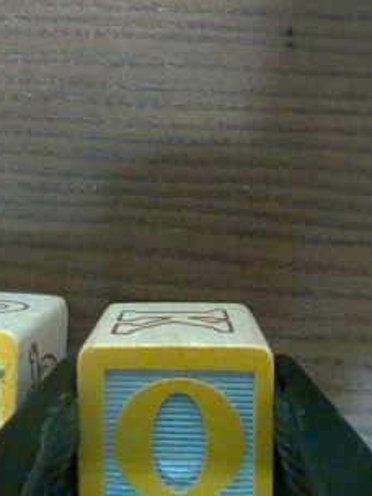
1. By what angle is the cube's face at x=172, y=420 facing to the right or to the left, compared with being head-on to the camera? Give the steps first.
Normal (right, down, forward): (0.03, 0.05, -1.00)
Result: 0°.
